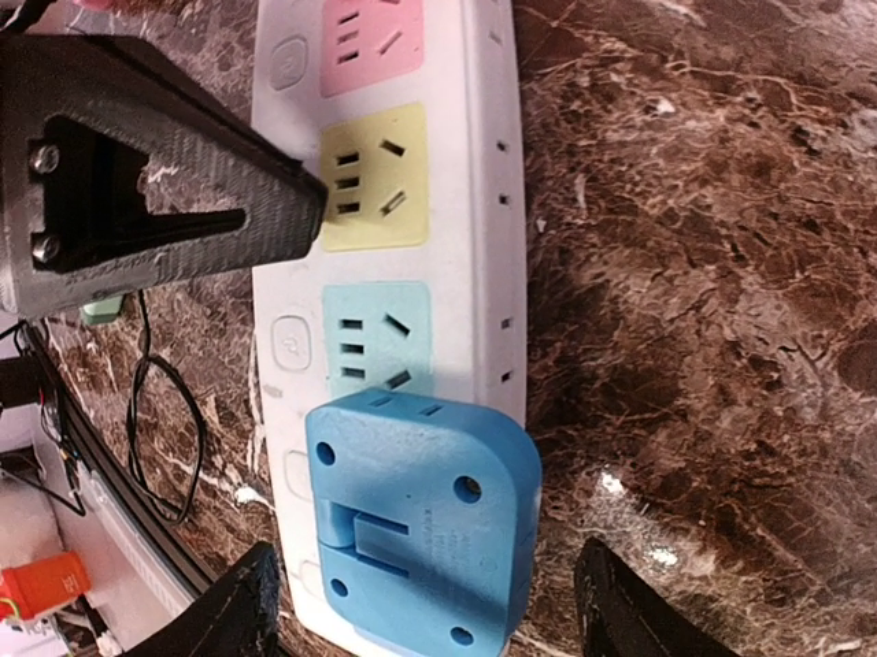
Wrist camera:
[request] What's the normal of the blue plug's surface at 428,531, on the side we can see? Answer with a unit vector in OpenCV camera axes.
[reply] (-0.50, 0.11, -0.86)
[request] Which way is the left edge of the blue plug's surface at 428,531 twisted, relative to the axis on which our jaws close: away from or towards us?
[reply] Away.
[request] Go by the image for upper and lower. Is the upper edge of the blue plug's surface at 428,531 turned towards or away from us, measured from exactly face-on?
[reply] Towards.
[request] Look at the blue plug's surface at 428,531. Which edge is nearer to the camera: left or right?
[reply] Right.
